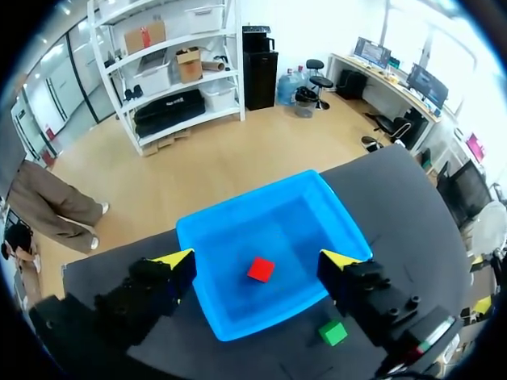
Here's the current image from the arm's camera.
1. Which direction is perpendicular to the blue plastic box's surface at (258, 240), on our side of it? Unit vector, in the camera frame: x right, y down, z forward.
[0.03, -0.53, -0.84]
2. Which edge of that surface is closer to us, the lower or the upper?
The lower edge.
